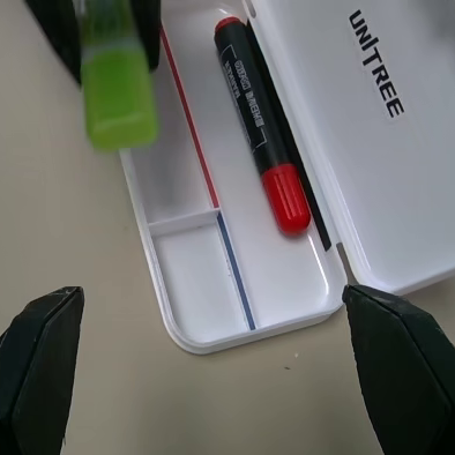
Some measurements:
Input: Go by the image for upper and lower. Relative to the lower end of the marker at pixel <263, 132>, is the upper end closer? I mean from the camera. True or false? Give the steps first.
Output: Ends: upper <223, 19>; lower <299, 234>
Axis, lower to upper (right, down, forward): [-0.29, -0.91, 0.29]
Result: False.
